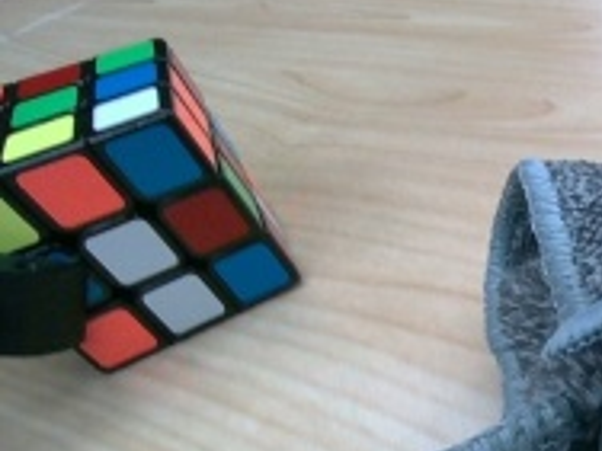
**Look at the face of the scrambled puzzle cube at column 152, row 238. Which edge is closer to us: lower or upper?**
Upper.

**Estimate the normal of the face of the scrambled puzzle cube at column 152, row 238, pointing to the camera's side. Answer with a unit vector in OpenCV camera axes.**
x=0.17, y=0.49, z=-0.86

